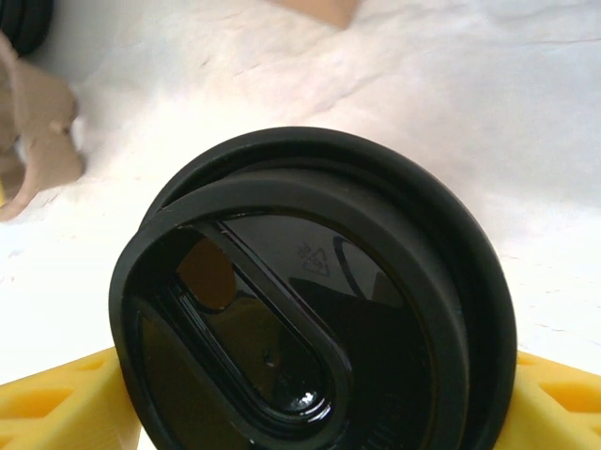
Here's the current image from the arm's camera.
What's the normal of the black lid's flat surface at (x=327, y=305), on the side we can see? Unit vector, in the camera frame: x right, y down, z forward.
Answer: x=-0.34, y=0.22, z=-0.91
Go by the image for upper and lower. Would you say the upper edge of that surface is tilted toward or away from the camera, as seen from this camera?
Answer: Toward
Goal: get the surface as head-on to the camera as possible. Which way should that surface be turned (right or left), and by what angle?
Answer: Turn it right by 18°
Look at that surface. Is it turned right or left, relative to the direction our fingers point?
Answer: Left
